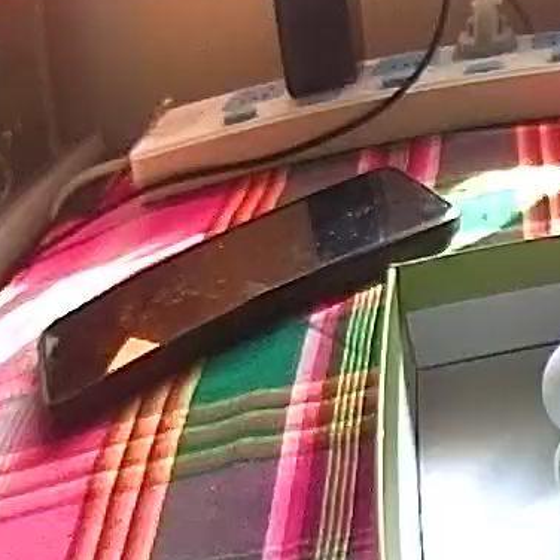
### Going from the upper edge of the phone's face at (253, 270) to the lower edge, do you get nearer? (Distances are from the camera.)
Yes.

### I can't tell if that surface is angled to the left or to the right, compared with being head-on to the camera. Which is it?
Left.

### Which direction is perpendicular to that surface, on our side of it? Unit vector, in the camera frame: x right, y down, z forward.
(-0.28, -0.86, -0.42)

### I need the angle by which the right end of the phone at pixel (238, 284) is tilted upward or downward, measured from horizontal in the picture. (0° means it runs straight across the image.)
27° up.

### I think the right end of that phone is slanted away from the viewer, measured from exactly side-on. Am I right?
Yes.

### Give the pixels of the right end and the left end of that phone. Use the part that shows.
(447, 191) and (40, 398)

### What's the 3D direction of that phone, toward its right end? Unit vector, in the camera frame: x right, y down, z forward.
(0.90, -0.38, 0.19)

